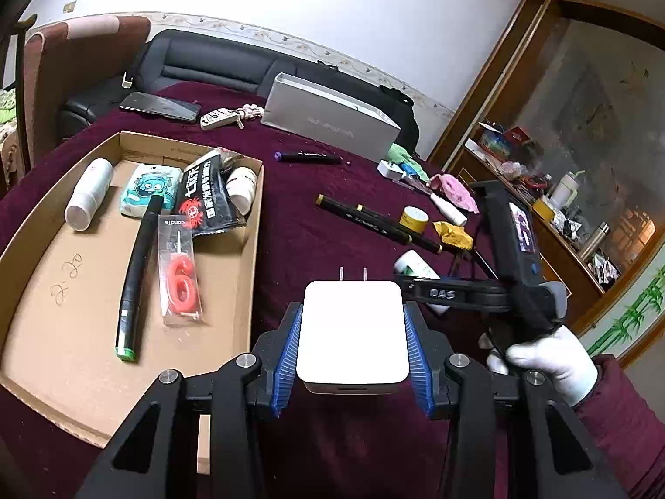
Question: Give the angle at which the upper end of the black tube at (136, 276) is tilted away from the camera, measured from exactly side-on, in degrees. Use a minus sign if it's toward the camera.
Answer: 32

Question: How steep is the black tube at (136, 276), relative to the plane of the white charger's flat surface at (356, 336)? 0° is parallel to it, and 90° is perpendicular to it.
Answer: 11°

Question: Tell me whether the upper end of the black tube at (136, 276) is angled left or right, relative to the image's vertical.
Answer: right

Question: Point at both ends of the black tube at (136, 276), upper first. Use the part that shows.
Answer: (158, 192) and (128, 362)

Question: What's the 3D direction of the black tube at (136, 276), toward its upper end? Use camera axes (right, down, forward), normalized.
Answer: x=-0.22, y=-0.80, z=0.56

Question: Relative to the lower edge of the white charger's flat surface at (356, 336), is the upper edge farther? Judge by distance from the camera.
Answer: yes

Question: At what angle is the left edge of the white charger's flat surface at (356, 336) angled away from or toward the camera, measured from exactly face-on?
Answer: away by 1°

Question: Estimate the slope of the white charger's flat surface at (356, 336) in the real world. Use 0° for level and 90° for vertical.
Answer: 28°

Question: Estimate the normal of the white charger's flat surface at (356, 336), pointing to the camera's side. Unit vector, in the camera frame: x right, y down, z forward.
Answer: x=-0.08, y=-0.72, z=-0.69

